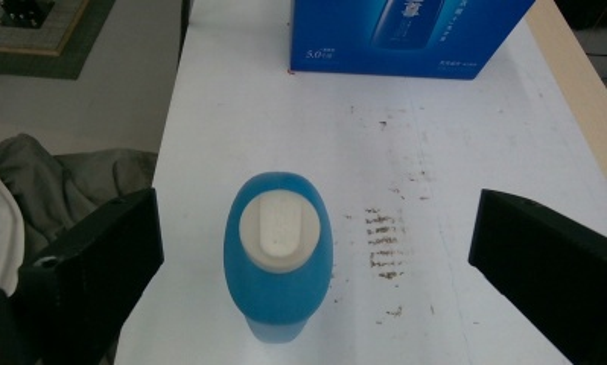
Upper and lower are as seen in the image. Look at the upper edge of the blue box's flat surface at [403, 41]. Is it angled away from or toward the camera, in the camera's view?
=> Toward
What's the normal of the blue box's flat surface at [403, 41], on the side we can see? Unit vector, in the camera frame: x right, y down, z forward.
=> x=0.00, y=0.89, z=-0.45
